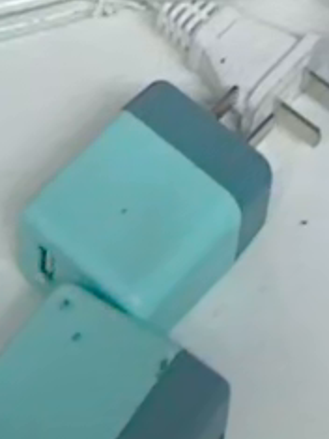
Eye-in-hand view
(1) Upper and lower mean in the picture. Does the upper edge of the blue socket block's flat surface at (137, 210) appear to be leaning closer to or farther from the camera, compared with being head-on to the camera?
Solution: farther
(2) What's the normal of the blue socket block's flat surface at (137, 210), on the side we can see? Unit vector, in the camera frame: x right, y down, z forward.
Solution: [0.03, -0.51, -0.86]
